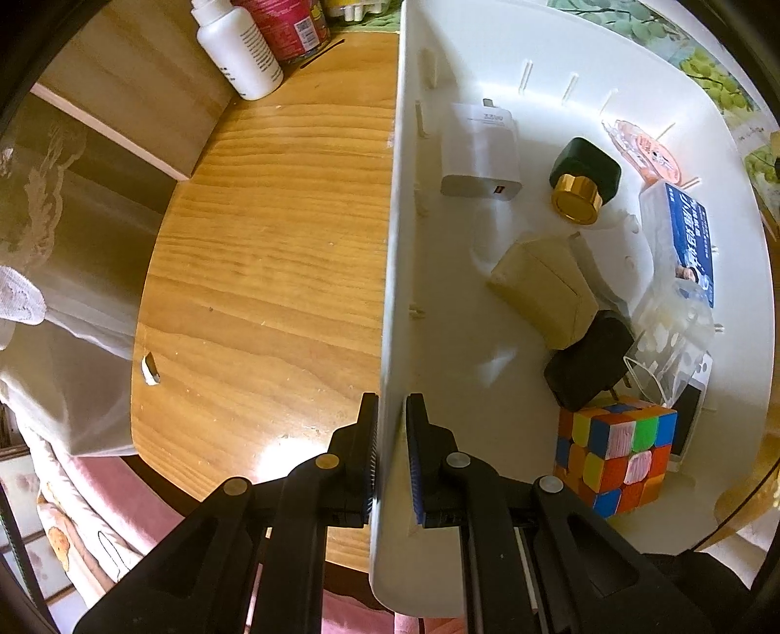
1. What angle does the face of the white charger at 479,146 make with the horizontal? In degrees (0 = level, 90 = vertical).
0°
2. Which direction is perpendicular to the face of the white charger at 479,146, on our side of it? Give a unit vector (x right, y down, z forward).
[-0.09, -0.05, -0.99]
